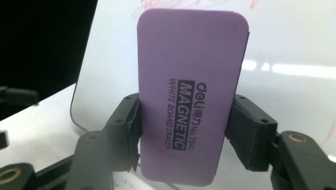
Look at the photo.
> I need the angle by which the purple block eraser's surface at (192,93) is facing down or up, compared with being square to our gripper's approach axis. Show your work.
Normal (right, down, forward): [-0.09, 0.34, -0.94]
Fingers: [-0.01, -0.31, 0.95]
Result: Down by 2°.
